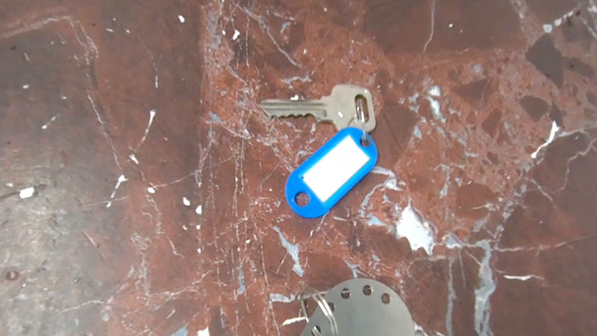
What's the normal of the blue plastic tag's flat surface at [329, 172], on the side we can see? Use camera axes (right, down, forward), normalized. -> x=0.11, y=-0.38, z=-0.92
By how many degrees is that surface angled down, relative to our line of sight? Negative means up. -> -22
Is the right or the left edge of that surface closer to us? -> left
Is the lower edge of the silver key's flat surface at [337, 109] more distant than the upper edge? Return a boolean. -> false
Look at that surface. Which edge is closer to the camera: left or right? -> left
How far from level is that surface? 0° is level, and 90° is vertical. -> 3°
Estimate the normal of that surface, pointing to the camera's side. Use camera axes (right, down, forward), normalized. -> x=0.10, y=-0.45, z=-0.89
